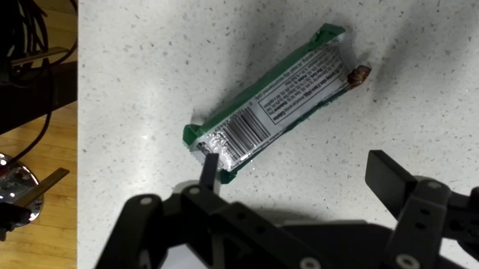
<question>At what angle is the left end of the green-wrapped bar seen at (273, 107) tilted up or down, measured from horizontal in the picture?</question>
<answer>Down by 38 degrees</answer>
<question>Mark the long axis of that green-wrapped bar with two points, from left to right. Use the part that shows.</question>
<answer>(200, 165) and (355, 43)</answer>
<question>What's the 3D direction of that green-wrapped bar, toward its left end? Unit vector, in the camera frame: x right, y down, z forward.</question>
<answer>(-0.77, 0.61, 0.16)</answer>
